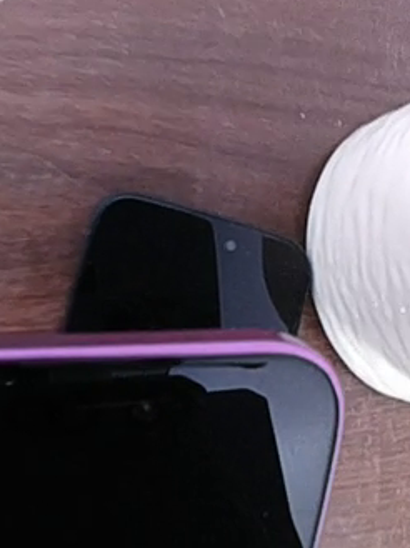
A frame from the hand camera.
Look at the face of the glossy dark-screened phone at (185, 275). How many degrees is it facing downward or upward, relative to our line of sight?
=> Upward by 2°
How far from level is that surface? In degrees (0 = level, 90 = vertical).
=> 2°
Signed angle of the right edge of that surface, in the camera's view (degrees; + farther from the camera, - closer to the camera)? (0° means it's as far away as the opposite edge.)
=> 11
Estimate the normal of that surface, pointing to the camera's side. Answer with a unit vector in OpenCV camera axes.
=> x=0.23, y=-0.04, z=-0.97
